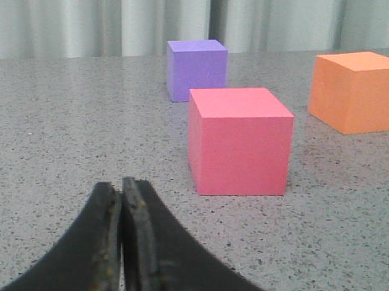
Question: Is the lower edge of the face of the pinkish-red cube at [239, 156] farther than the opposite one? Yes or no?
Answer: Yes.

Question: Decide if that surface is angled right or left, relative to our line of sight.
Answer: Right.

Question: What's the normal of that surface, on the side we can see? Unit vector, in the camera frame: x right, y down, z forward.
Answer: (0.12, 0.43, -0.89)

